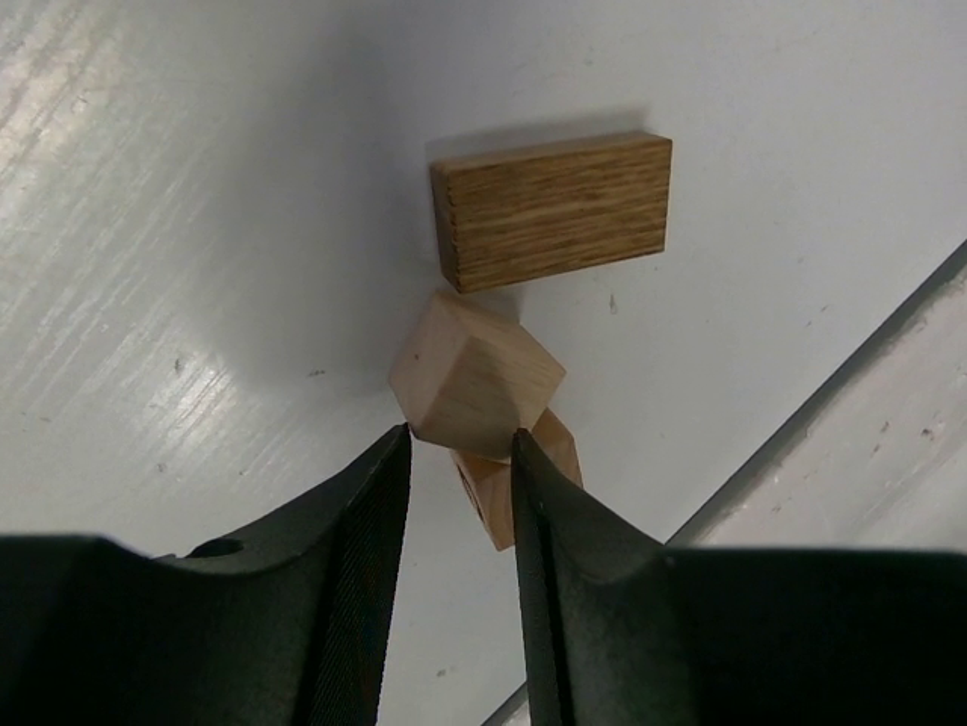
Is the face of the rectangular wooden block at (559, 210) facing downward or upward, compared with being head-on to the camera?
down
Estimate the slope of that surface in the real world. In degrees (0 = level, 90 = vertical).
1 deg
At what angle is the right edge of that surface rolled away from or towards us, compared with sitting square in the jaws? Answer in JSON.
{"direction": "away", "degrees": 20}
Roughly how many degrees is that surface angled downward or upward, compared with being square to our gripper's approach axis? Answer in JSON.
{"direction": "up", "degrees": 22}
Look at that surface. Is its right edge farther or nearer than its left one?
farther
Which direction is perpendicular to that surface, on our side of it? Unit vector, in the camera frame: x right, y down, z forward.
[0.34, 0.44, -0.83]
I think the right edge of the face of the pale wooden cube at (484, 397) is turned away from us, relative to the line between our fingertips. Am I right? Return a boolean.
true
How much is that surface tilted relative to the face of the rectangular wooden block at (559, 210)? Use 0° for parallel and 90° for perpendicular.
5 deg
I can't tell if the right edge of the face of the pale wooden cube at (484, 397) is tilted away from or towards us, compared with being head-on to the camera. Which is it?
away
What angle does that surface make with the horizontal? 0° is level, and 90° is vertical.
6 deg
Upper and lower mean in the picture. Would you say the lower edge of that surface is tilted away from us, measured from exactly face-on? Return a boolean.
true
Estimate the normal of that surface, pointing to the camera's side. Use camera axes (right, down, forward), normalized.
[0.28, 0.38, -0.88]
